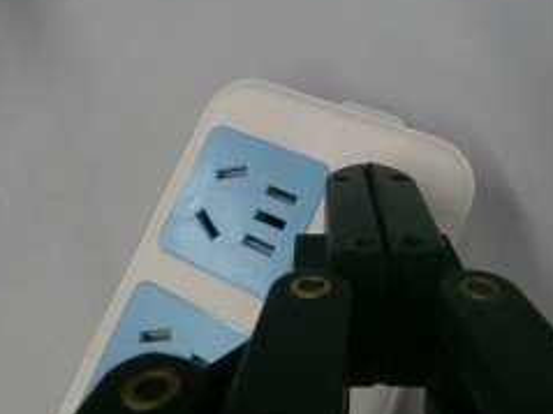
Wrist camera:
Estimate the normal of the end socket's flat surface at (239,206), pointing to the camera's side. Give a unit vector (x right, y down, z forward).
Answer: x=-0.32, y=-0.20, z=-0.93
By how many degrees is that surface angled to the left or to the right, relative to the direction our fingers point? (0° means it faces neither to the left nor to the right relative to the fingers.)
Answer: left by 18 degrees
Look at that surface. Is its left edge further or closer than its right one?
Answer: further
